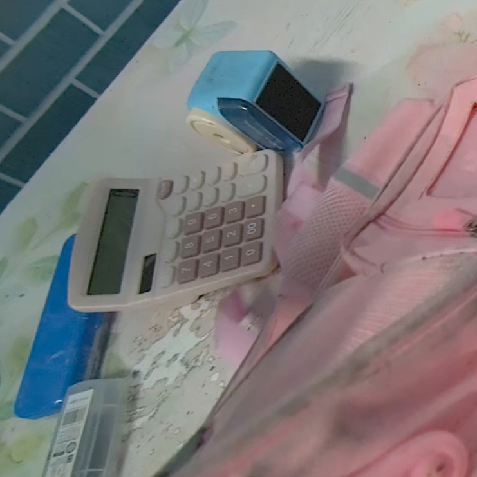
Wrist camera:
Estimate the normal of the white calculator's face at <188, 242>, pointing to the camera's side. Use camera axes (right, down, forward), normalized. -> [-0.62, -0.45, -0.65]
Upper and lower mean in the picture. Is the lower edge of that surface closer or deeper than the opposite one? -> Closer.
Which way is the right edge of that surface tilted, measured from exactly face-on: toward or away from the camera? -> Toward the camera.
